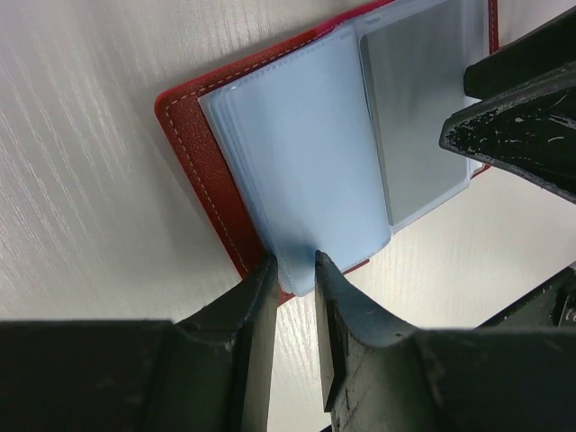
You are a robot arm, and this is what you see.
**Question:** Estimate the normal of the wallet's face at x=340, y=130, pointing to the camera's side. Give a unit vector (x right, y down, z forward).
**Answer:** x=0.46, y=0.37, z=-0.81

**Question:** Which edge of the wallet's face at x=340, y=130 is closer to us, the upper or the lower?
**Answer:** Upper

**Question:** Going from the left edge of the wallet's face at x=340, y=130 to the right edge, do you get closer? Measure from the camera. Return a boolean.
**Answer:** False

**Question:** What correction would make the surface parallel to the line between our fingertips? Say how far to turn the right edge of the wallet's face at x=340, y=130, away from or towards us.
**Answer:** Turn it towards us by 29 deg

